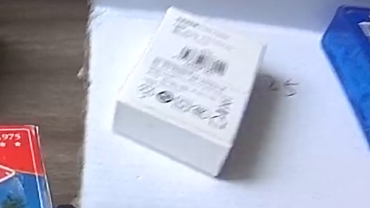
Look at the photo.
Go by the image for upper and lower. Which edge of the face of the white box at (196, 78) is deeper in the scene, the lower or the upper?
upper
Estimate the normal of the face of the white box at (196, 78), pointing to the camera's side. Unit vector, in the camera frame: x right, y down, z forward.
x=0.21, y=-0.64, z=-0.74
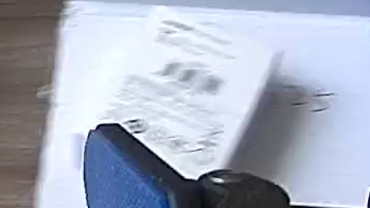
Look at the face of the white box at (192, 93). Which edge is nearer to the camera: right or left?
left
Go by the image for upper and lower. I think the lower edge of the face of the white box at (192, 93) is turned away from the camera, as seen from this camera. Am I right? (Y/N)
N
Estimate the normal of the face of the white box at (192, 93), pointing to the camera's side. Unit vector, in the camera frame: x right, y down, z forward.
x=0.11, y=-0.62, z=-0.77
